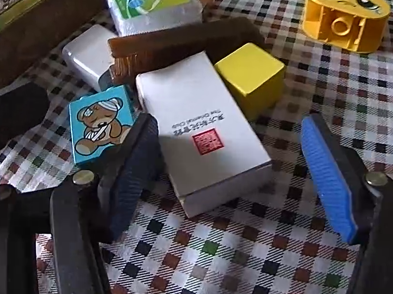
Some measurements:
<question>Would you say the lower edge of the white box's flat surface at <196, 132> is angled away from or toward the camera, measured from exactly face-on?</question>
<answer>toward</answer>
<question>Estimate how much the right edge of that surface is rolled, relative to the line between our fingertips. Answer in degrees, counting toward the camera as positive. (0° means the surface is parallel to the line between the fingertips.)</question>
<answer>3</answer>
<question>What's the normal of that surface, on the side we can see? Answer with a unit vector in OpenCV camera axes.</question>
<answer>[-0.12, -0.50, -0.86]</answer>
